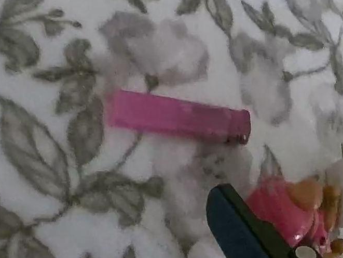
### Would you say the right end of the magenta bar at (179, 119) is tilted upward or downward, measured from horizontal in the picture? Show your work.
Ends: right (250, 131); left (107, 107)
Result: down

